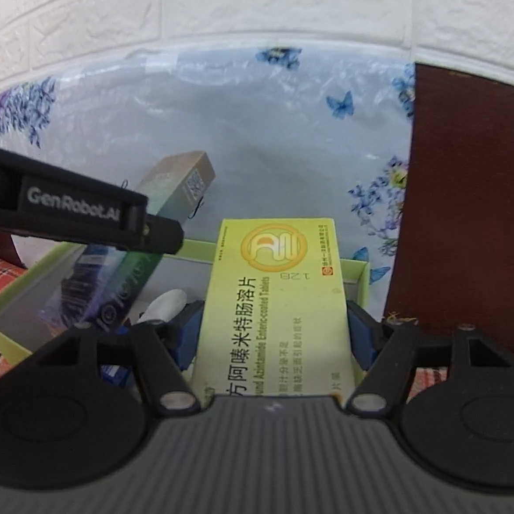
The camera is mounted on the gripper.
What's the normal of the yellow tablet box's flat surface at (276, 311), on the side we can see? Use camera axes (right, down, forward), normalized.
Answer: [-0.09, -0.66, -0.74]
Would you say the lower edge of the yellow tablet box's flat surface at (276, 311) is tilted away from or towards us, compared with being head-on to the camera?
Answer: towards us
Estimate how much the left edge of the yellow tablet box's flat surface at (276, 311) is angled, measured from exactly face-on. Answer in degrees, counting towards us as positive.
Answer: -3
